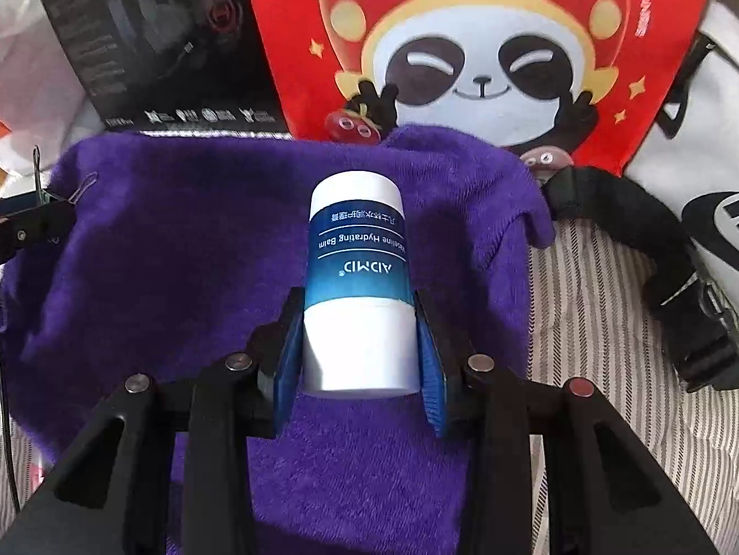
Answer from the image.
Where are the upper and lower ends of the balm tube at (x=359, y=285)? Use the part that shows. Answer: (x=358, y=171) and (x=359, y=398)
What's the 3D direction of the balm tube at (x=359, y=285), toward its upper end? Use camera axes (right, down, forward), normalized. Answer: (-0.02, -0.92, 0.38)
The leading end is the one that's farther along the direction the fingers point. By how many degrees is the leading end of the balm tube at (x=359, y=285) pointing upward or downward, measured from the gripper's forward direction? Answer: 42° upward.
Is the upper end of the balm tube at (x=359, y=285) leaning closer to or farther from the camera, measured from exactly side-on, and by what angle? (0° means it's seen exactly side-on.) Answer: 24° farther from the camera.
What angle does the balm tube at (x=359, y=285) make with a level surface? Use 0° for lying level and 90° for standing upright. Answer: 3°.
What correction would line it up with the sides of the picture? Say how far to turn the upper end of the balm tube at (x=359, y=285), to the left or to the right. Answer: 0°.
